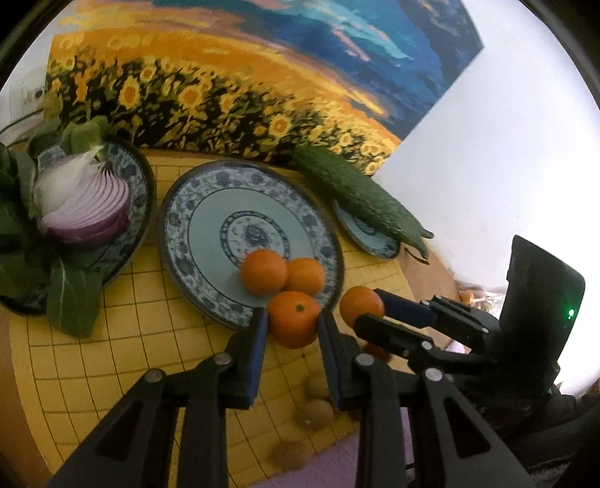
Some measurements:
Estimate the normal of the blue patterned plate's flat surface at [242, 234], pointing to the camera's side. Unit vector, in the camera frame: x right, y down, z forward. (0.56, -0.49, -0.67)
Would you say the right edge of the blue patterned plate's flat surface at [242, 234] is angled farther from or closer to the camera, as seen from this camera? Farther from the camera.
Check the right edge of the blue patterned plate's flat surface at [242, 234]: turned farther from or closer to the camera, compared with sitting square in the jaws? Farther from the camera.
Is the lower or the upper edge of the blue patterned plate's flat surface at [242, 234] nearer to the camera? The lower edge.
